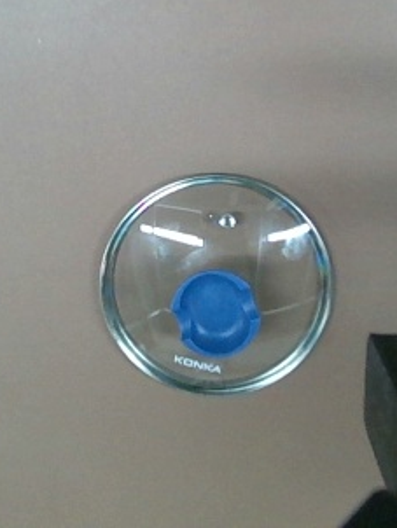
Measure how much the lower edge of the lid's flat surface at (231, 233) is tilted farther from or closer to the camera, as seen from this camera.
17° farther.
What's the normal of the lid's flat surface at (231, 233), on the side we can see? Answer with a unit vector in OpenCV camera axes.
x=-0.03, y=0.33, z=-0.94
